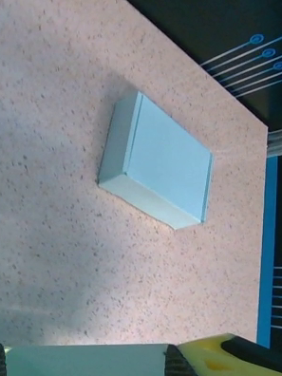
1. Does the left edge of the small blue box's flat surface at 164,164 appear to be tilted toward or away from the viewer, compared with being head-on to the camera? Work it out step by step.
Normal (right, down, forward): [0.74, -0.14, -0.66]
Result: Toward
